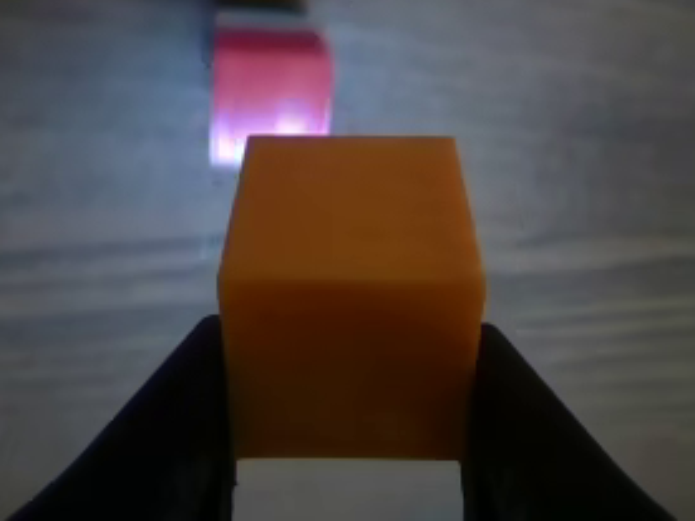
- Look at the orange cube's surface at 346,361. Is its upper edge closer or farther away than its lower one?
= closer
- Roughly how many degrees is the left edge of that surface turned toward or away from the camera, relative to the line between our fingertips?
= toward by 3°
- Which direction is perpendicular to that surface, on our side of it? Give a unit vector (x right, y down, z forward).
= [-0.01, 0.55, -0.84]
